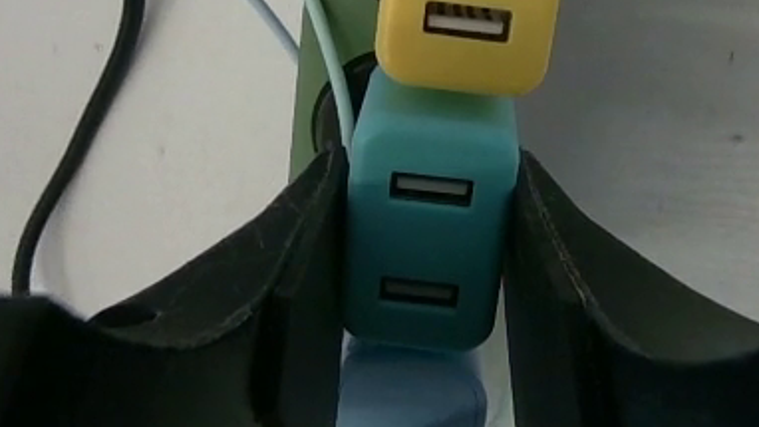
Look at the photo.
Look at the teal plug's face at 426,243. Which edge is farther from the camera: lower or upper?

Lower.

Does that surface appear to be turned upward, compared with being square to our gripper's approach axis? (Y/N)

Y

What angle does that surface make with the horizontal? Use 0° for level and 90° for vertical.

24°.

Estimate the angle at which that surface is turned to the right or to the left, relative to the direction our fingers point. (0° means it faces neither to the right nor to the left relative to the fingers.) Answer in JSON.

{"direction": "left", "degrees": 4}

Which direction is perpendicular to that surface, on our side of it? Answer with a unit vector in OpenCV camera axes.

(-0.12, 0.39, -0.91)

